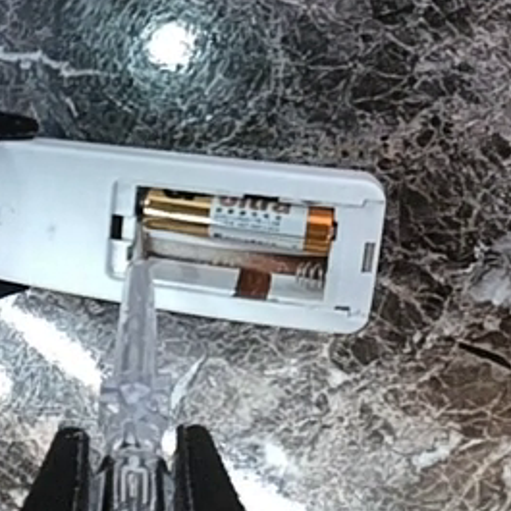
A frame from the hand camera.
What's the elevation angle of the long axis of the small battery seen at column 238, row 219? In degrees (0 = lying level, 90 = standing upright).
9°.
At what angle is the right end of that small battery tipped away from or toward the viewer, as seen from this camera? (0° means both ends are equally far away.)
Toward the viewer by 6°.
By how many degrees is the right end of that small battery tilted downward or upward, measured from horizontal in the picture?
Downward by 7°.
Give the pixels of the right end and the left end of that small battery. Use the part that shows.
column 335, row 231 and column 140, row 206
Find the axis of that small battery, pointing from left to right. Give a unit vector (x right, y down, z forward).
x=0.99, y=0.13, z=-0.07
